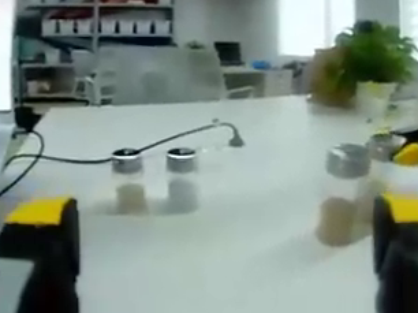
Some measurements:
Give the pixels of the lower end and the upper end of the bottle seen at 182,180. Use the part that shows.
183,212 and 181,148
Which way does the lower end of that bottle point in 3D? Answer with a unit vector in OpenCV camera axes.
[-0.01, 0.94, 0.34]
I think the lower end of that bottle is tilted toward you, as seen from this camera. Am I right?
No.
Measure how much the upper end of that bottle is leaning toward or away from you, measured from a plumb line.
1 deg away from me.
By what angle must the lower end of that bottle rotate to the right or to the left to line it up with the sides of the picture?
Turn it 2 deg to the left.
